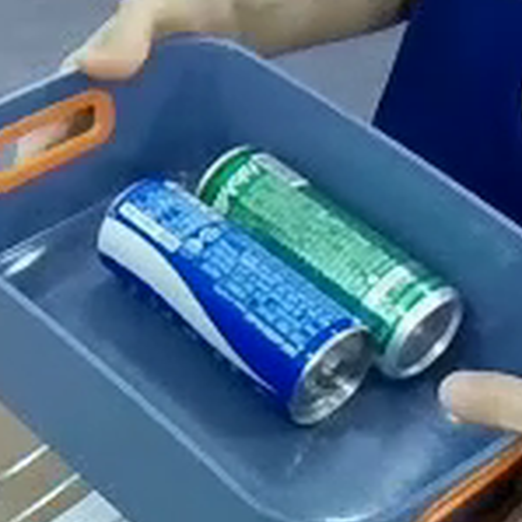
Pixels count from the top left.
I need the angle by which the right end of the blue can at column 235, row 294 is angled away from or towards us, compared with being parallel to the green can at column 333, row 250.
0 degrees
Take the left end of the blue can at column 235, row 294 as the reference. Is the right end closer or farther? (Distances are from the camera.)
closer
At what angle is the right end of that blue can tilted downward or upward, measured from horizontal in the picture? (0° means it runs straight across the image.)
down by 38 degrees
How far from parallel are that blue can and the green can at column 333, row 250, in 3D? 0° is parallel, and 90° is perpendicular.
0 degrees
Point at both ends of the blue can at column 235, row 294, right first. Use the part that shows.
column 355, row 390 and column 114, row 200
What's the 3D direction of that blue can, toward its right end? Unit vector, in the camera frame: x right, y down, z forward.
x=0.69, y=0.55, z=-0.47
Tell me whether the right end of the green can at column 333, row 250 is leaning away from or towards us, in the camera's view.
towards
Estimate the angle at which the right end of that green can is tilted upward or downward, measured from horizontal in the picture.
down by 37 degrees
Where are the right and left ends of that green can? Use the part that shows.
column 450, row 341 and column 214, row 162
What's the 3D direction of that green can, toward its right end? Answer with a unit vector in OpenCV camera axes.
x=0.69, y=0.55, z=-0.47
